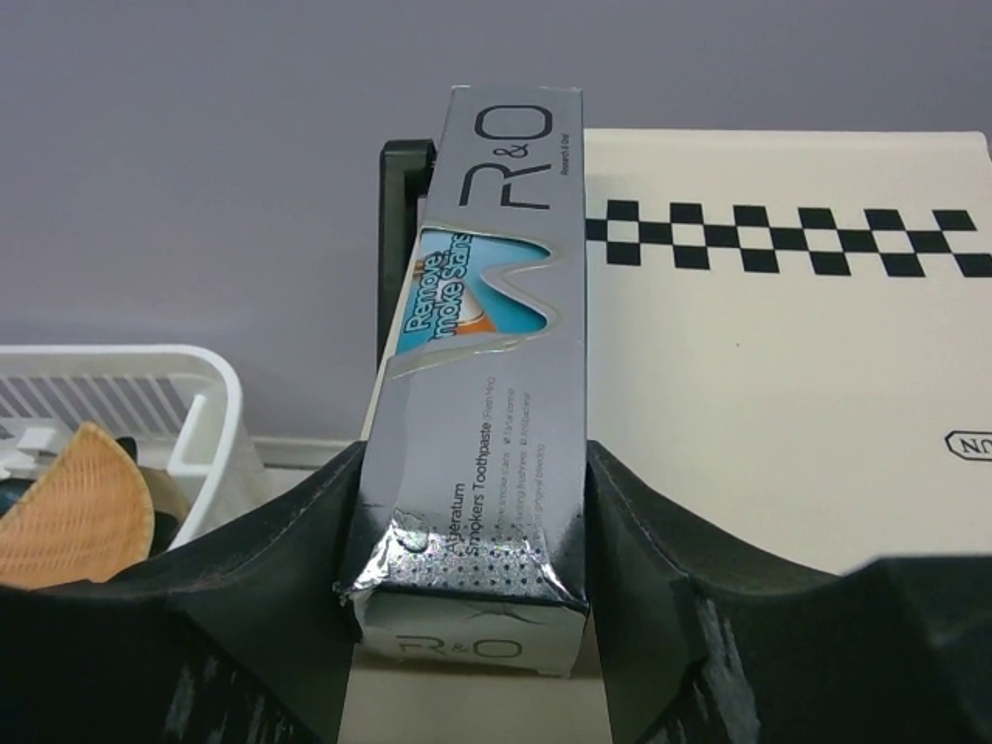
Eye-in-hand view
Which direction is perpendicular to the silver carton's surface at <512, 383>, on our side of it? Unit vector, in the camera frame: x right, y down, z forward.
x=-0.01, y=-0.63, z=-0.78
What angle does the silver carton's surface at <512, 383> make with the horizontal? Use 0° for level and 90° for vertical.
2°
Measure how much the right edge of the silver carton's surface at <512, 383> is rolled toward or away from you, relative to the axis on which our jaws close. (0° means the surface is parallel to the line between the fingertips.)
0°
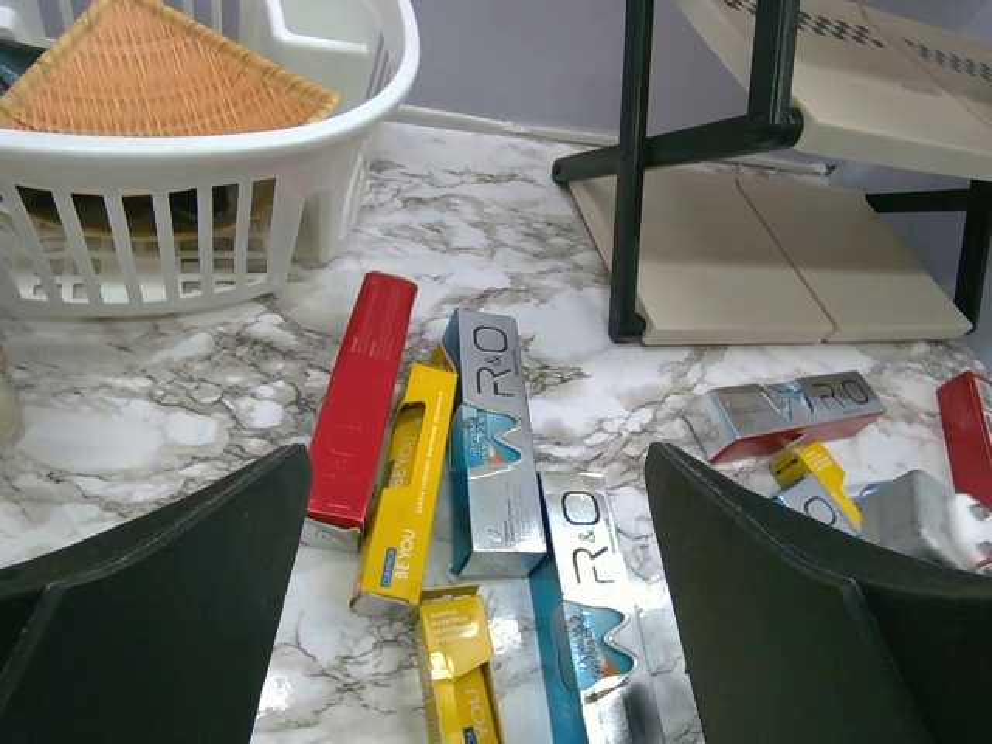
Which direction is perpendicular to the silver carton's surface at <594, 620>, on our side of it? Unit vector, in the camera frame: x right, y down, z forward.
x=0.28, y=-0.56, z=-0.78
